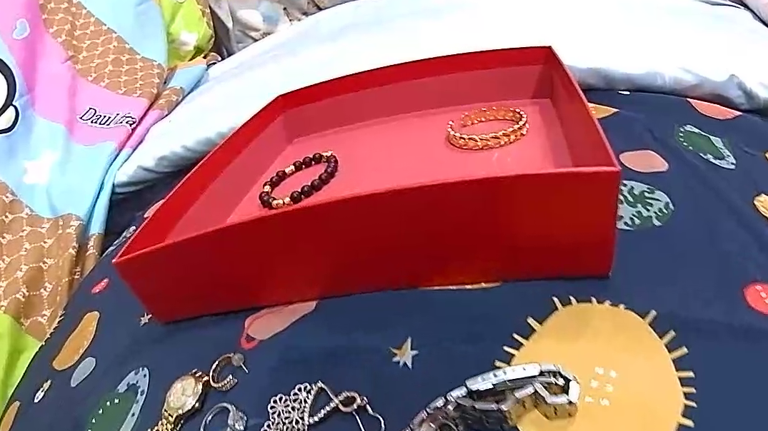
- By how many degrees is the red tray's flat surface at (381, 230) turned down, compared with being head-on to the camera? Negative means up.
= 36
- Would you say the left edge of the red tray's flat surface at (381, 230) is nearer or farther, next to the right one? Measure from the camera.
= Farther.
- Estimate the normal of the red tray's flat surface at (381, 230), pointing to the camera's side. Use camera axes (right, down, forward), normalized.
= x=-0.18, y=0.56, z=-0.81
